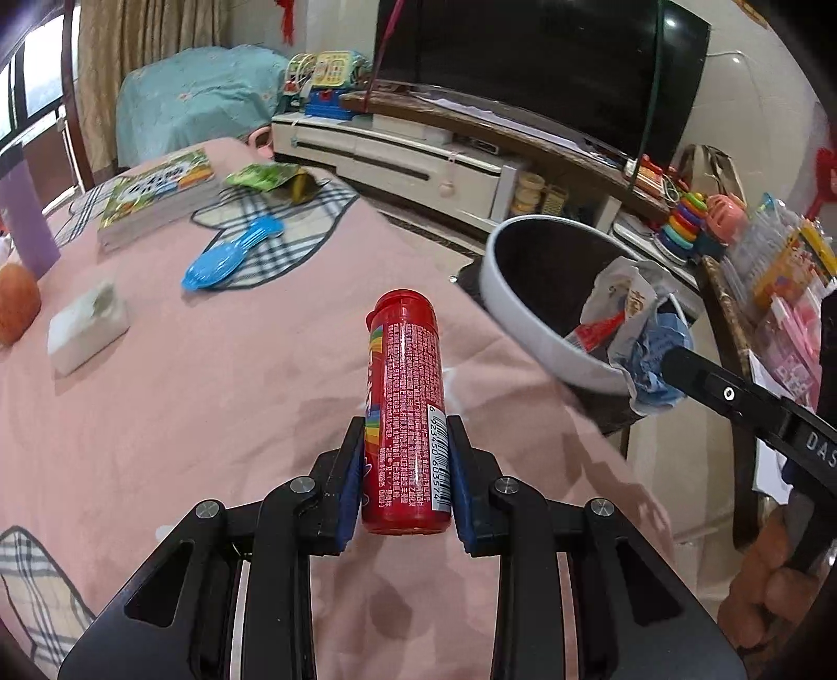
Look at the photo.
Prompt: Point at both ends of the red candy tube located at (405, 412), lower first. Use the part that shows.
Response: (405, 534) and (404, 290)

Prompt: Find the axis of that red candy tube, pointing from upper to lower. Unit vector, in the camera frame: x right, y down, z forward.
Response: x=0.03, y=0.78, z=-0.62

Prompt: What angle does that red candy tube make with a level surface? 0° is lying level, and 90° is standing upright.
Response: 0 degrees

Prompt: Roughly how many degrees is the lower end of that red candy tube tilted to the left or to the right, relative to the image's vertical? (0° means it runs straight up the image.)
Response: 0 degrees

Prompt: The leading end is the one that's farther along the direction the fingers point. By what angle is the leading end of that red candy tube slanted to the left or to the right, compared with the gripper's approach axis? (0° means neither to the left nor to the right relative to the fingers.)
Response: 0 degrees

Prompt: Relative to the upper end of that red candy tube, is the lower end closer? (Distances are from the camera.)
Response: yes

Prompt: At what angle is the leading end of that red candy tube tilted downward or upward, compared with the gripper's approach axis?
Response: 37 degrees up

